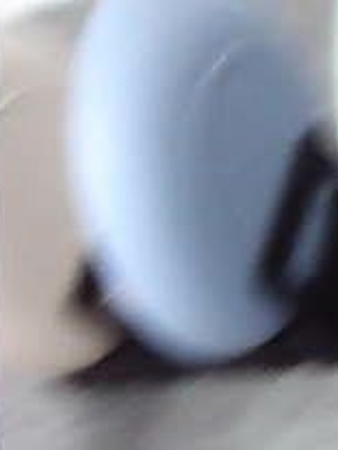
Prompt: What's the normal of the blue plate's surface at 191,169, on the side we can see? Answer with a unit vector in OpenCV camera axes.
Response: [0.77, -0.01, -0.63]

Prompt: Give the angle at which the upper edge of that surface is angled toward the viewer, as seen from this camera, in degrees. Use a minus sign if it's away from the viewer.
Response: -3

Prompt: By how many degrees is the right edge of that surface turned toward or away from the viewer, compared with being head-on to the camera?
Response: 52° away.

